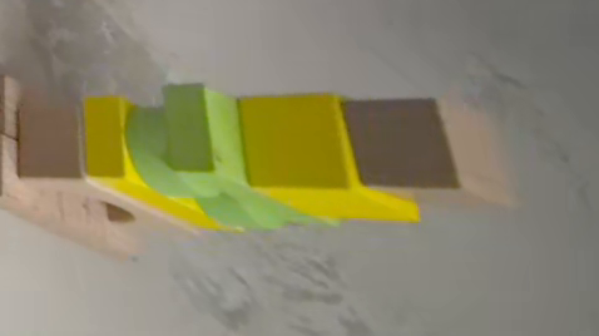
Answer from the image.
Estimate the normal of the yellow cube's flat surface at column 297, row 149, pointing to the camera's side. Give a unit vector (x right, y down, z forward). [-0.46, -0.22, -0.86]
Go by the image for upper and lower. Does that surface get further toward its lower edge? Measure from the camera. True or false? false
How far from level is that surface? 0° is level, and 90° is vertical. 87°
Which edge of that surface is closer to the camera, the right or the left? the right edge
